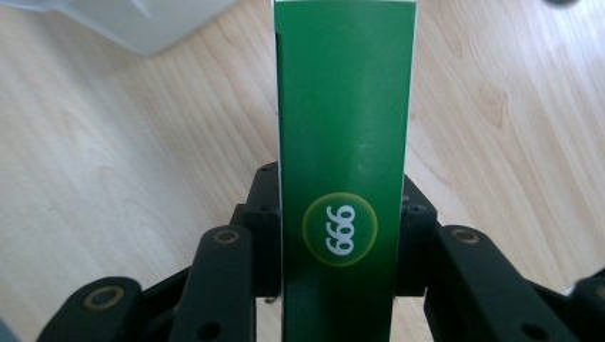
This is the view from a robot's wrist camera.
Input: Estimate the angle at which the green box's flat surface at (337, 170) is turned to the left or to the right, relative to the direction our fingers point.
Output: 2° left.
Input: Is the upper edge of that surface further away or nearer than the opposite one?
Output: Nearer.
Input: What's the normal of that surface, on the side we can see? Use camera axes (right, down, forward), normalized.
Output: (-0.02, 0.23, -0.97)
